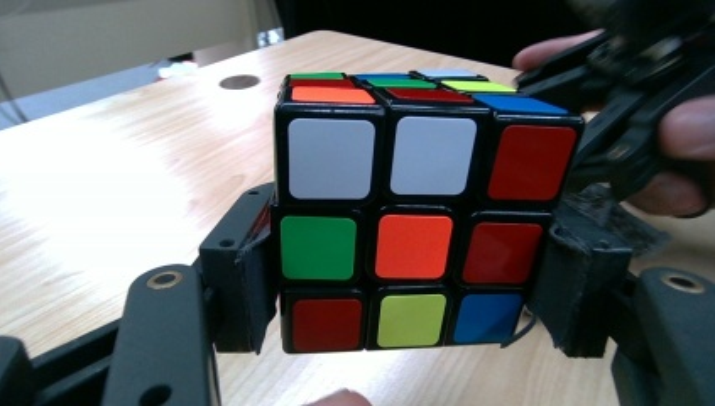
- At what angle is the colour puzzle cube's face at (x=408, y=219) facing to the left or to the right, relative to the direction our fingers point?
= Right by 5°
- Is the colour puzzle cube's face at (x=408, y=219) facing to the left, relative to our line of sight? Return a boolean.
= False
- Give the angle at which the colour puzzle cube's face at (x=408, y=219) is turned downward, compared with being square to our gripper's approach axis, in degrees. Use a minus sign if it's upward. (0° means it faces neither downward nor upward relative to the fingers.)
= 3
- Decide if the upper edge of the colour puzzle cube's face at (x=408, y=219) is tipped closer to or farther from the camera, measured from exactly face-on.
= Closer
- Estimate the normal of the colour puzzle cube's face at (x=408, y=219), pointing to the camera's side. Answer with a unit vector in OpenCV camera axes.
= x=0.08, y=0.35, z=-0.93
